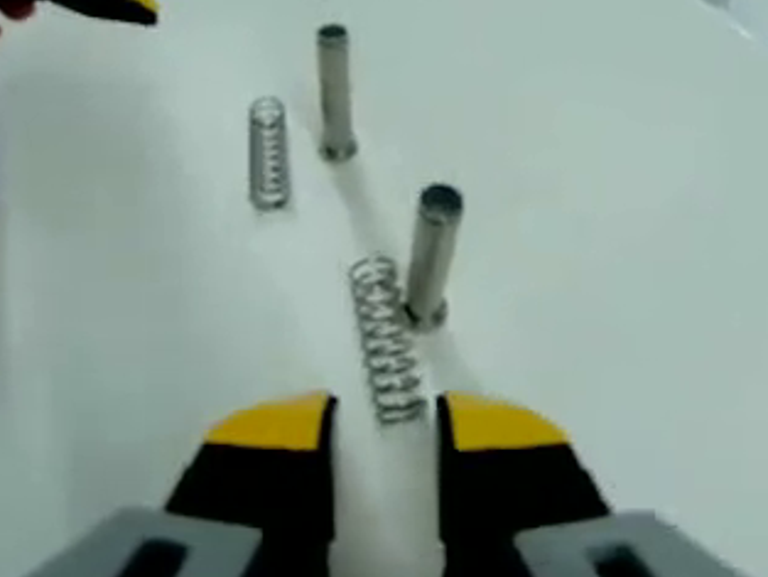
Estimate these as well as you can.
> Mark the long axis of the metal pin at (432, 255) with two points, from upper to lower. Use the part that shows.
(443, 184) and (420, 326)
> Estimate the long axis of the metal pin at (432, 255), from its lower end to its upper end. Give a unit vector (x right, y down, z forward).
x=0.02, y=-0.52, z=-0.85
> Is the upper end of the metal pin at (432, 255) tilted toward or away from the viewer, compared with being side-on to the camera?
toward the viewer
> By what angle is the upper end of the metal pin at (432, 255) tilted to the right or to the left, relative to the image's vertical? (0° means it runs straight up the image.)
10 deg to the right
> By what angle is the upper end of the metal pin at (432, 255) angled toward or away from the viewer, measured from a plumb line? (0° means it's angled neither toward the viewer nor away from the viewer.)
1 deg away from the viewer
